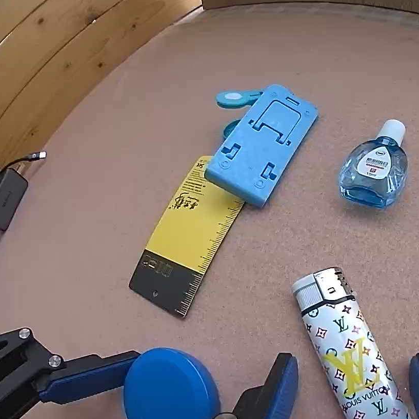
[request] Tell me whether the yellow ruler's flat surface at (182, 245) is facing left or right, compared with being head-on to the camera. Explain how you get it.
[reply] Normal (right, down, forward): x=-0.46, y=-0.52, z=-0.72
Result: left
